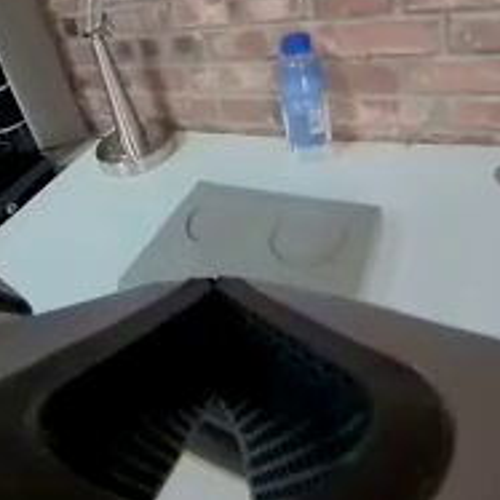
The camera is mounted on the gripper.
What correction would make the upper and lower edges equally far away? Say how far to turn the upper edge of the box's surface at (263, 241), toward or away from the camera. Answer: turn it 43° toward the camera
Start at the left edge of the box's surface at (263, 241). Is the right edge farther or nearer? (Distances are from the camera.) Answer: nearer
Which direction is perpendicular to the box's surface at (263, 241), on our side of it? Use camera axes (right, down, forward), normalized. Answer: x=-0.18, y=-0.66, z=-0.73
